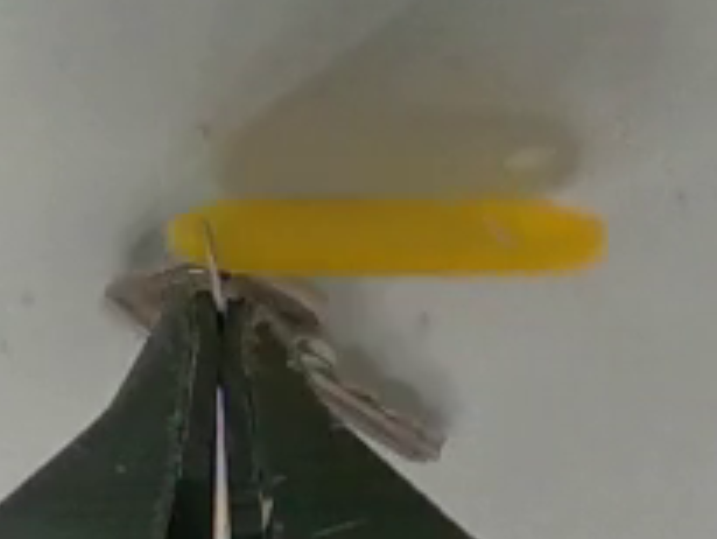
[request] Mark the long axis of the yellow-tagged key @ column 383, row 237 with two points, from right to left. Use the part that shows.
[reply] column 603, row 236 and column 169, row 238
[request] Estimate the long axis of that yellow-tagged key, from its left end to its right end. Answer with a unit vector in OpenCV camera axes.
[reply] x=0.99, y=-0.01, z=0.13
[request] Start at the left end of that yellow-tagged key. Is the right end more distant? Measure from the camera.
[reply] yes
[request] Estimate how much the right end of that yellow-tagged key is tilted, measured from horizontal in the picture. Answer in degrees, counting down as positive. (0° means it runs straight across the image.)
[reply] 0
